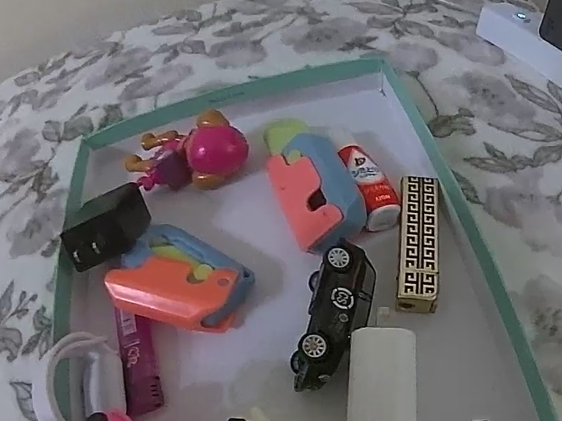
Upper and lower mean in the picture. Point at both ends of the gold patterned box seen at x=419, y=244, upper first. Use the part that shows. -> x=420, y=175 and x=416, y=313
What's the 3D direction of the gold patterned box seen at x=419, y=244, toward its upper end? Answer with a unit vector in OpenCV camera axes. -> (0.18, -0.79, 0.58)
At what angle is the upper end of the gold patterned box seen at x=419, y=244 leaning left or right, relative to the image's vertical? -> Right by 1°
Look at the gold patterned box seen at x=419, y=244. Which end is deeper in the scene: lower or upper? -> The upper end
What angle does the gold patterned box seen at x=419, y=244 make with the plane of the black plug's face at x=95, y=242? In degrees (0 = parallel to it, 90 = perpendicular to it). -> 48°
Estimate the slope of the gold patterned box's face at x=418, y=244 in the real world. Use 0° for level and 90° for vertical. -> 1°
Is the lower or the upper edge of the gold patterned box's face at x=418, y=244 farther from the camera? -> The upper edge
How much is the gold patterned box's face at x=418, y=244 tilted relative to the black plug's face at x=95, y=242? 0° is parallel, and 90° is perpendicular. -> 56°
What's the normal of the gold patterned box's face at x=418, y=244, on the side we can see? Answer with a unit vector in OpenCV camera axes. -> (-0.16, -0.61, -0.78)
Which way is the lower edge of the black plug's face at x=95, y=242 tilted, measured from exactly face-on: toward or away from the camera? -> Away from the camera
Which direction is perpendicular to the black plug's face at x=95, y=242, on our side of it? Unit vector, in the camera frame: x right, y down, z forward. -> (0.11, 0.26, -0.96)
